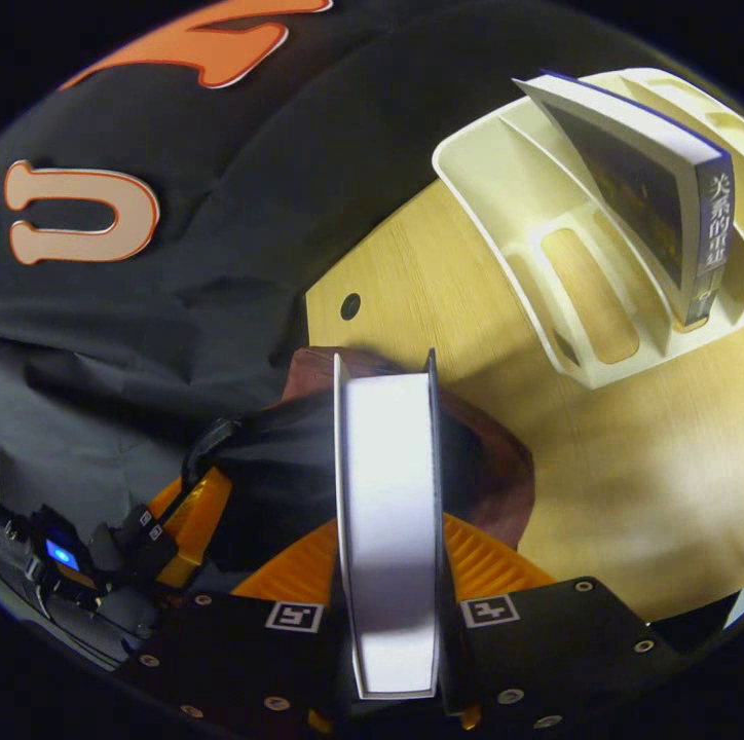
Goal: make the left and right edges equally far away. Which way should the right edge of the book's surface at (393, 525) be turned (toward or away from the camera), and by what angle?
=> turn it 1° away from the camera
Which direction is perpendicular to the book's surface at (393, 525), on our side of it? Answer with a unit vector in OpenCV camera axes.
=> [-0.08, -0.36, -0.93]
